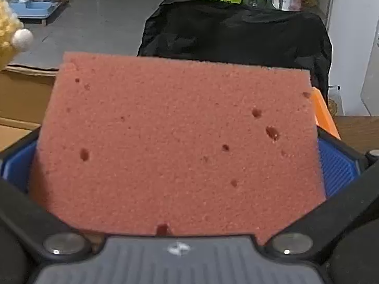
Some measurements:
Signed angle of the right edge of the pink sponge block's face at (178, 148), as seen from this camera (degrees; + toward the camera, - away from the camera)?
-4
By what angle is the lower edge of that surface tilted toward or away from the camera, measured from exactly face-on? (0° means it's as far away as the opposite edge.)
Toward the camera by 25°
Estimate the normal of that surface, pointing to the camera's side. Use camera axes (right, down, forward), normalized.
x=0.09, y=-0.44, z=-0.89
